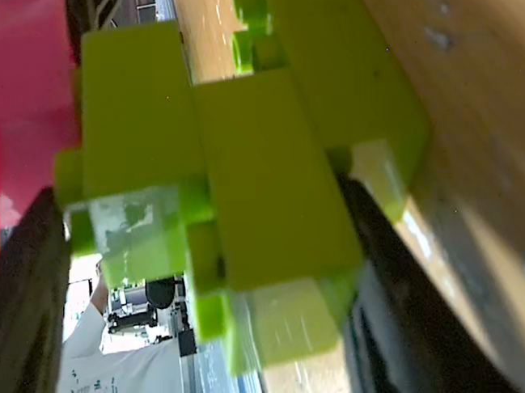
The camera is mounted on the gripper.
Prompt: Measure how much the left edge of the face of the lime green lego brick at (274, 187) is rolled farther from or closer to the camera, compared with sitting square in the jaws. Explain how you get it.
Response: Normal (right, down, forward): [0.03, -0.42, -0.91]
Line between the fingertips: [0.99, -0.02, 0.13]
Result: farther by 4°

